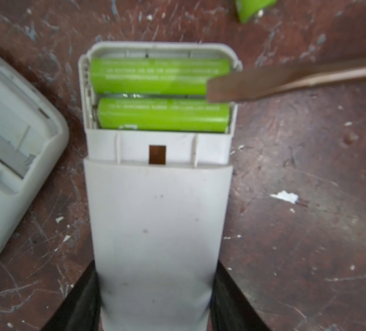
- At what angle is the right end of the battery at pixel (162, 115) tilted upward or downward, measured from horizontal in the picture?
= 3 degrees downward.
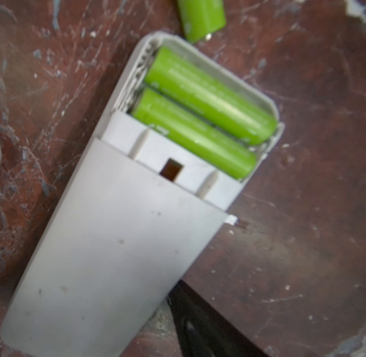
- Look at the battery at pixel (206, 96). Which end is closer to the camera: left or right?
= The left end.
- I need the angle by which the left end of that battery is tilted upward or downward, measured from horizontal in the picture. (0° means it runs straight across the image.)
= 32 degrees upward.
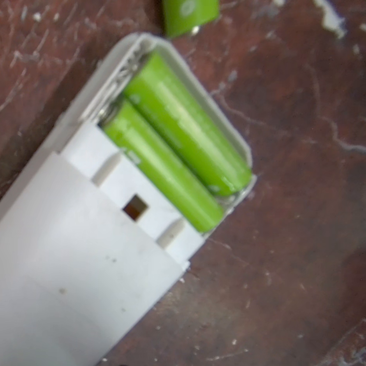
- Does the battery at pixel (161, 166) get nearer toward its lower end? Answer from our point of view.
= Nope.
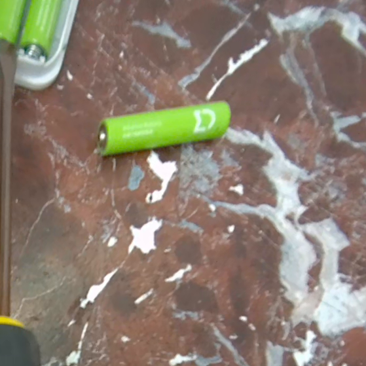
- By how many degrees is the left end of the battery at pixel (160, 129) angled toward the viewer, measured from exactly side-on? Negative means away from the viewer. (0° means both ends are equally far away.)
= 28
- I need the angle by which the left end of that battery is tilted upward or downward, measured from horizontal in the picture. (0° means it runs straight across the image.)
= 10 degrees downward.
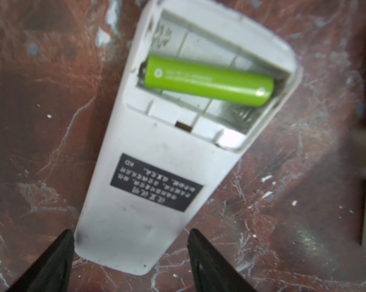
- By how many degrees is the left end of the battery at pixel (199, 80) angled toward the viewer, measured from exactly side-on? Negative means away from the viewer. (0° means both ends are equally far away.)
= 20
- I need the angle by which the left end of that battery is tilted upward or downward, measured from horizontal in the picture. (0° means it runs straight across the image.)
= 12 degrees upward.
